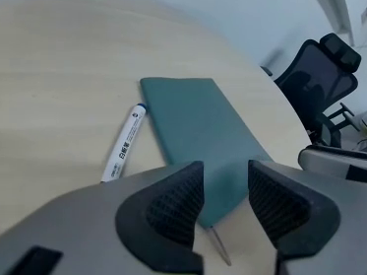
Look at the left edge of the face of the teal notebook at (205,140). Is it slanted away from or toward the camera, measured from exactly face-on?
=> Toward the camera
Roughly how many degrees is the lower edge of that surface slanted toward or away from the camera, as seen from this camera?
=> 33° toward the camera
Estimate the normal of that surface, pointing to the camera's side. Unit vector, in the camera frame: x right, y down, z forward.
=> x=0.28, y=-0.51, z=-0.81
